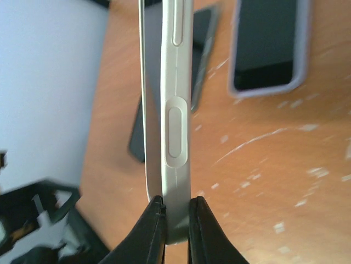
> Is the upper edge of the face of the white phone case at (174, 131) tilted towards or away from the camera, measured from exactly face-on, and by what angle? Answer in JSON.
{"direction": "towards", "degrees": 7}
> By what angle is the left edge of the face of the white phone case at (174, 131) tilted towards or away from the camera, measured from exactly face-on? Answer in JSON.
{"direction": "towards", "degrees": 6}
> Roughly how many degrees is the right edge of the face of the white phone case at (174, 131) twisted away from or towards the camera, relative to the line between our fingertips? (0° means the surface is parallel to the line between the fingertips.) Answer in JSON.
{"direction": "away", "degrees": 7}
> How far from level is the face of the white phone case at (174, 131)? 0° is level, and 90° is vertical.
60°.
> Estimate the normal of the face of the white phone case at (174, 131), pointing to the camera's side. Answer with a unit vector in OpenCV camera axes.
(0.10, 0.12, -0.99)
